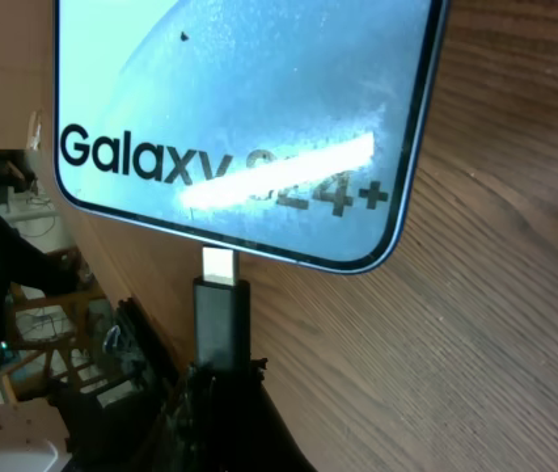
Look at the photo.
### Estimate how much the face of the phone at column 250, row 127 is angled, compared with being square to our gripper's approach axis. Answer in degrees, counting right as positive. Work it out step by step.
Normal (right, down, forward): [-0.33, 0.18, -0.93]
Fingers: [-0.09, -0.42, 0.90]
Result: -26

